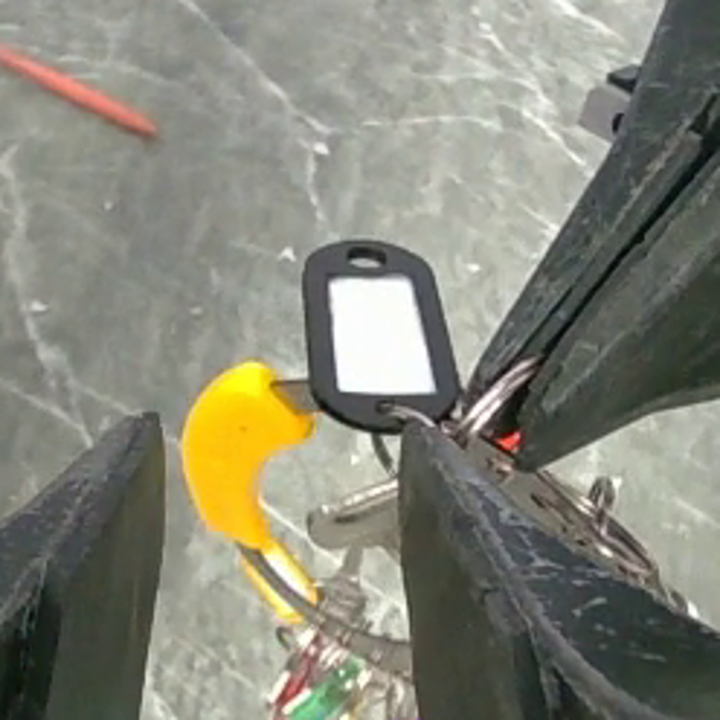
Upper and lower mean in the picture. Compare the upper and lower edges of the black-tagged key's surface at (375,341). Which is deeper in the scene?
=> upper
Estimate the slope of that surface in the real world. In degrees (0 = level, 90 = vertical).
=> 21 deg
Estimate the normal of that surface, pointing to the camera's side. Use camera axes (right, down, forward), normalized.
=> (-0.03, -0.73, -0.68)
